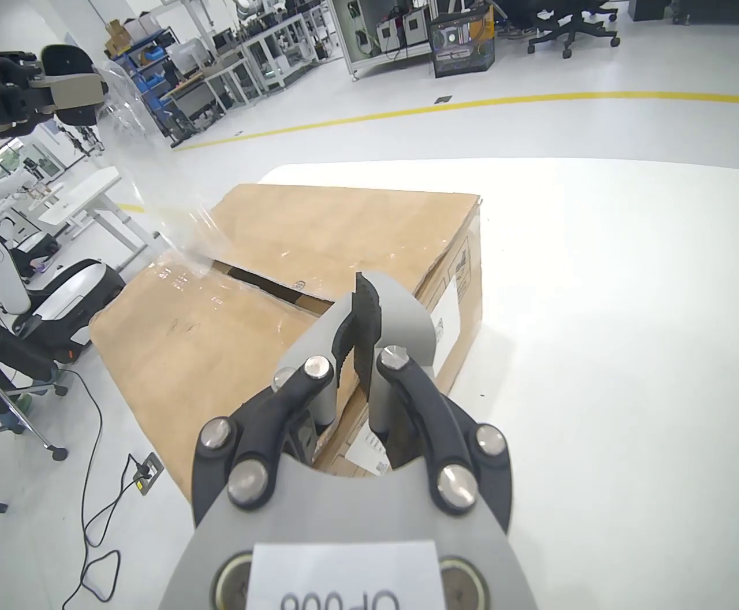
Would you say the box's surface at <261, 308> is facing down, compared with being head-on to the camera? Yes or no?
no
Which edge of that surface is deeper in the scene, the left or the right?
the left edge
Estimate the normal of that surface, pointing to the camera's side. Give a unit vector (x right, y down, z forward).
x=-0.31, y=-0.53, z=-0.79
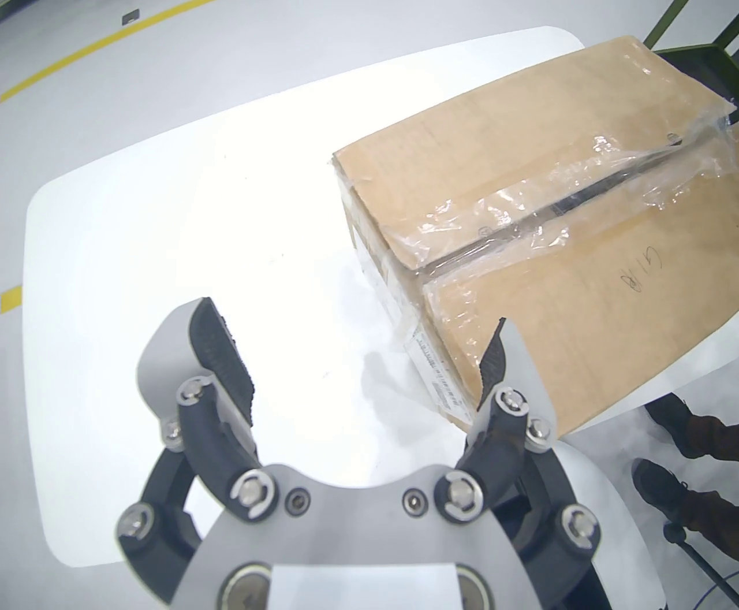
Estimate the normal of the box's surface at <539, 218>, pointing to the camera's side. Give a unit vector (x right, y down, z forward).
x=-0.01, y=-0.22, z=-0.98
